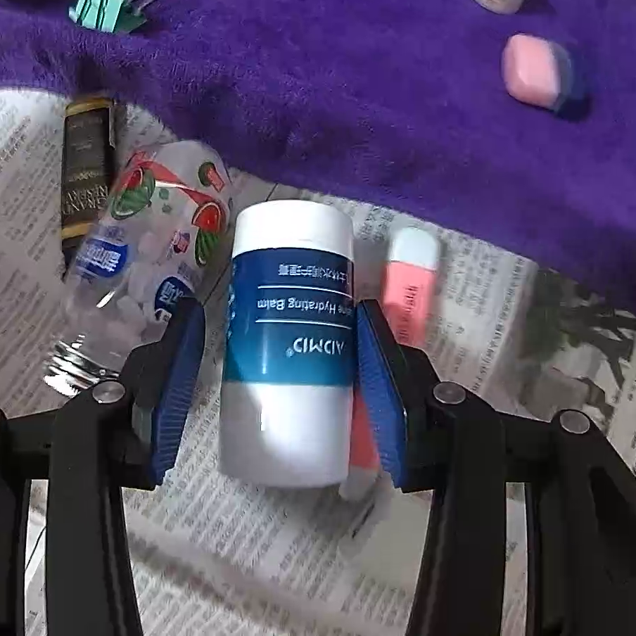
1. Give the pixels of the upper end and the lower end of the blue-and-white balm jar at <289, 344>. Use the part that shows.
<296, 200> and <281, 487>
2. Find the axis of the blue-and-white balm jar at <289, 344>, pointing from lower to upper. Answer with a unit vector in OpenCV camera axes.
[0.03, -0.99, 0.14]
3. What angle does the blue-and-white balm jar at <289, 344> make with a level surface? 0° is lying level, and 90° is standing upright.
1°
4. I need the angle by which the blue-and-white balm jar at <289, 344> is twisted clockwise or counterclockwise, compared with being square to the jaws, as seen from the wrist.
CW by 4°
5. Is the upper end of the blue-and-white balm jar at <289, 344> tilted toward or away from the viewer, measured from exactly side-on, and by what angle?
Away by 5°
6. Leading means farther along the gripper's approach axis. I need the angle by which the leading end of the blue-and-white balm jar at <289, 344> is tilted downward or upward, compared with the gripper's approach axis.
Up by 52°
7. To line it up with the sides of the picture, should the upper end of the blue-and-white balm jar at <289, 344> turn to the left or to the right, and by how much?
Turn it left by 3°
